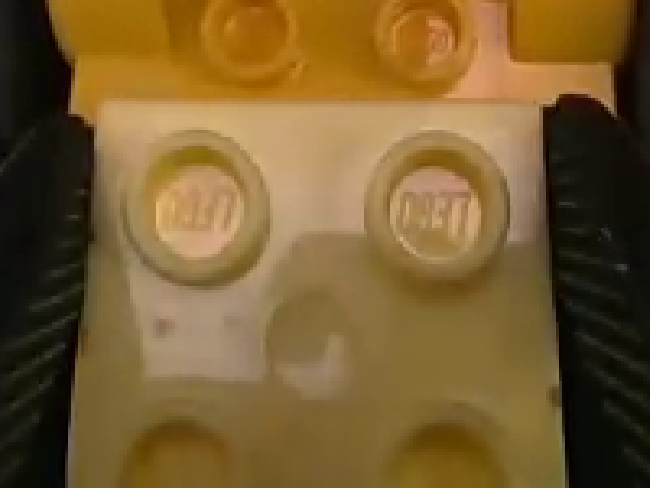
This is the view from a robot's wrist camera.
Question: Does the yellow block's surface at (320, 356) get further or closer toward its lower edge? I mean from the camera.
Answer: further

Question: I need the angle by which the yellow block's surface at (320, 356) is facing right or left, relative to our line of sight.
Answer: 5 degrees left

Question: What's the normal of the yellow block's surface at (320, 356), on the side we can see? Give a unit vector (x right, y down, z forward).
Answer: [-0.07, 0.20, -0.98]

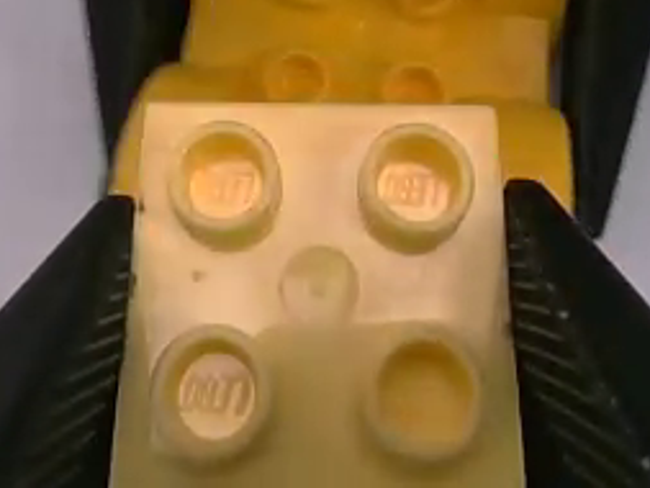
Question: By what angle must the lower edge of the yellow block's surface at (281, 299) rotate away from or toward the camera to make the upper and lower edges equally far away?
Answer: turn it 7 degrees away from the camera

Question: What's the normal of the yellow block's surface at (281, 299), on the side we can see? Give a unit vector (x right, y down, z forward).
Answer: [-0.06, -0.17, -0.98]

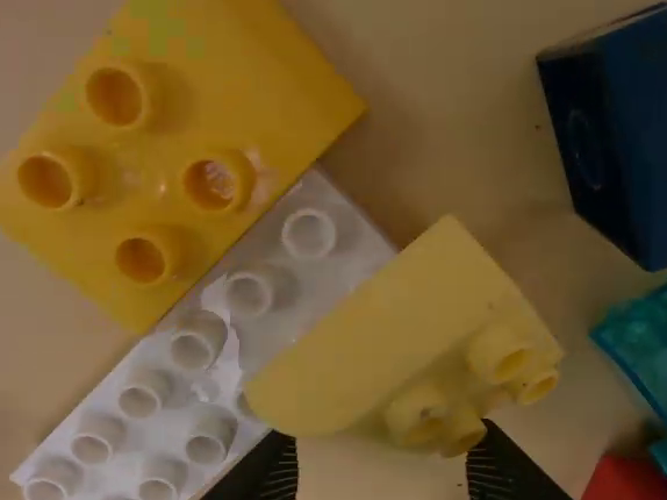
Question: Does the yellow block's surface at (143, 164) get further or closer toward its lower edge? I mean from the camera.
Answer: further

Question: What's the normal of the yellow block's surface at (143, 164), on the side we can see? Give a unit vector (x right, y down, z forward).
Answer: [-0.06, 0.29, -0.96]

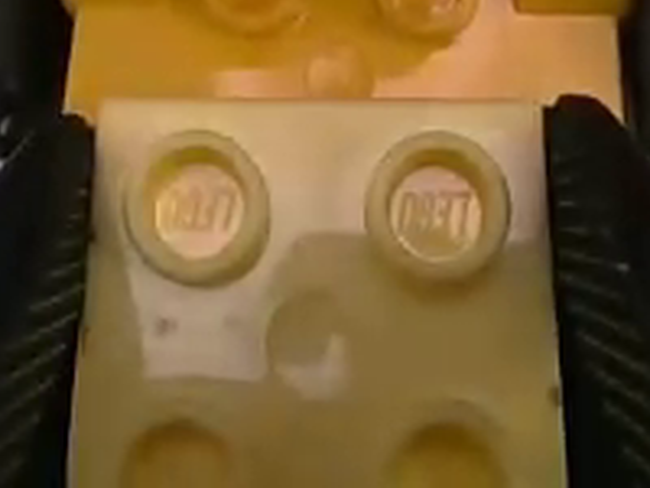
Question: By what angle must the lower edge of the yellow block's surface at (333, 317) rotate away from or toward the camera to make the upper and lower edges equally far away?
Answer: turn it 4 degrees toward the camera

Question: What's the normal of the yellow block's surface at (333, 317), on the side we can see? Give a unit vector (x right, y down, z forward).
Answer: [-0.06, 0.03, -1.00]

